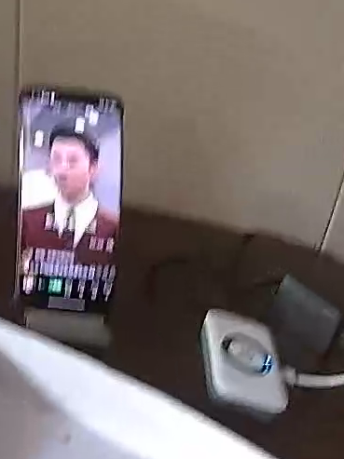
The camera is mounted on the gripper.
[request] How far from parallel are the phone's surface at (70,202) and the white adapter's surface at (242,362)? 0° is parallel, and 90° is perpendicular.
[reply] 60 degrees
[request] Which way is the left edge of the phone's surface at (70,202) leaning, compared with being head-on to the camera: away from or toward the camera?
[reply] Toward the camera
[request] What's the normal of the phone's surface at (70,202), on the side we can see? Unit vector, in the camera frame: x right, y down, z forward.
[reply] x=0.36, y=-0.02, z=-0.93
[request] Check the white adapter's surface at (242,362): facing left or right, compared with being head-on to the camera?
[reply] Right
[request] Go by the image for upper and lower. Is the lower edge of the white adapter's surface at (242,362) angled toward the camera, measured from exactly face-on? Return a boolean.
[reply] True
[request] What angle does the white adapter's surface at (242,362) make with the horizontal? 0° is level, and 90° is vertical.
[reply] 2 degrees
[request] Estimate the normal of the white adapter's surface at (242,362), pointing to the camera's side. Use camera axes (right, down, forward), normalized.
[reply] x=0.24, y=-0.87, z=-0.43
